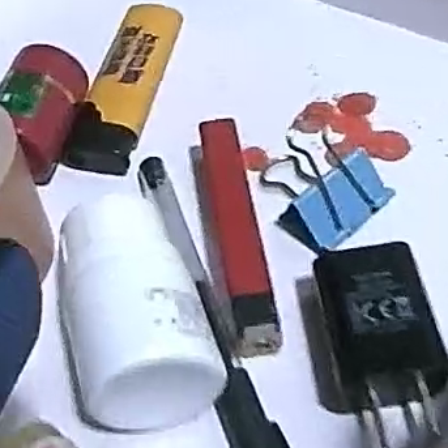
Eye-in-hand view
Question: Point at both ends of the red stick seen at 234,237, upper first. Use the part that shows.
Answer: 208,119 and 262,353

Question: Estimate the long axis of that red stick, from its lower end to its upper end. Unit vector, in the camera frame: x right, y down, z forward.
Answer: x=-0.16, y=-0.76, z=0.63

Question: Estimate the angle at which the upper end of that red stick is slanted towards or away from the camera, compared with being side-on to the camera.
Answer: Away by 39 deg

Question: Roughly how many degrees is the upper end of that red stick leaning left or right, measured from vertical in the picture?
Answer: Left by 13 deg

